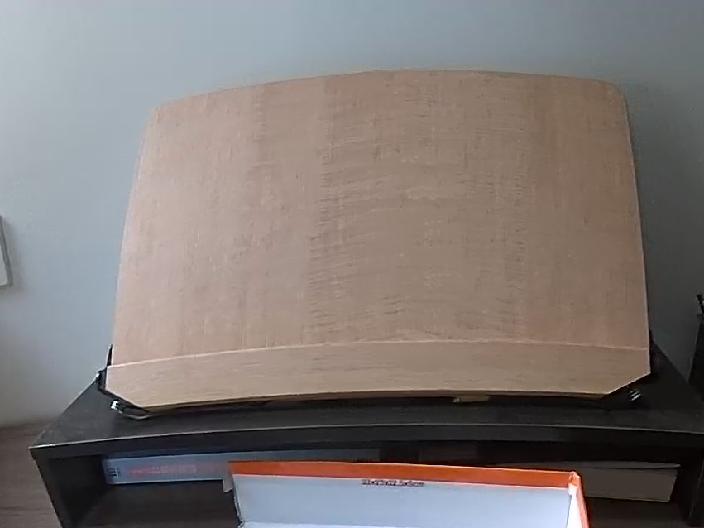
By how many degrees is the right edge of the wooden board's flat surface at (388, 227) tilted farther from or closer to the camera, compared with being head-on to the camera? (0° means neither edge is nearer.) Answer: Closer to the camera by 6 degrees
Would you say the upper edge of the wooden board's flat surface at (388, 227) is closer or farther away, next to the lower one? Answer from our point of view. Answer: Farther away
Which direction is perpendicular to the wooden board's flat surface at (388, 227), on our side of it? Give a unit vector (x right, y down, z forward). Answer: (-0.15, -0.36, -0.92)
